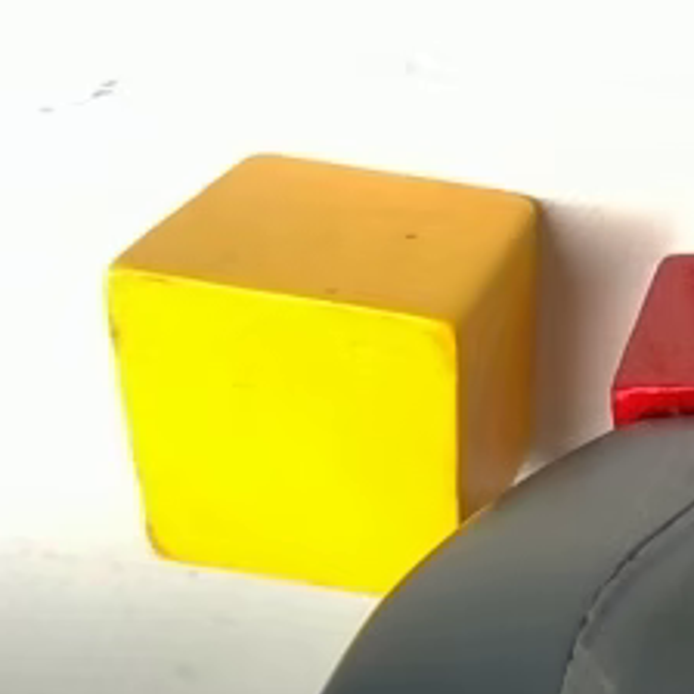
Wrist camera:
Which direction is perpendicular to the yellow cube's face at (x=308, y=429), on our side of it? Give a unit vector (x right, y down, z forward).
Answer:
(-0.34, 0.42, -0.84)
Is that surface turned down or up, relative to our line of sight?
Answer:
Down
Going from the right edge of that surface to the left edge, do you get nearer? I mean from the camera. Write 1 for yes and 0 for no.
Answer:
0
